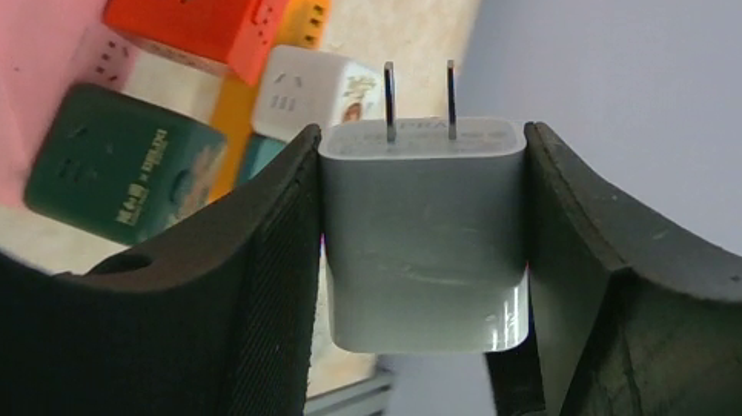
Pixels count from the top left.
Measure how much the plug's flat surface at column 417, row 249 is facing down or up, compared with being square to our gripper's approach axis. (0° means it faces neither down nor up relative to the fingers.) 32 degrees up
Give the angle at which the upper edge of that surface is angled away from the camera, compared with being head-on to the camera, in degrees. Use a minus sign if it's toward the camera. -34
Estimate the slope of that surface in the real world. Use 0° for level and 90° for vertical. 65 degrees
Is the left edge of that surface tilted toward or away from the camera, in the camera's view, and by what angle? 2 degrees away
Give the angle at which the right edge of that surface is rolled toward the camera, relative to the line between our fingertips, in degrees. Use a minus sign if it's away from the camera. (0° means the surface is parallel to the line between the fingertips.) 1
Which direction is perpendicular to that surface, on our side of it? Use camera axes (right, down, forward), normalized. (-0.09, 0.51, -0.85)
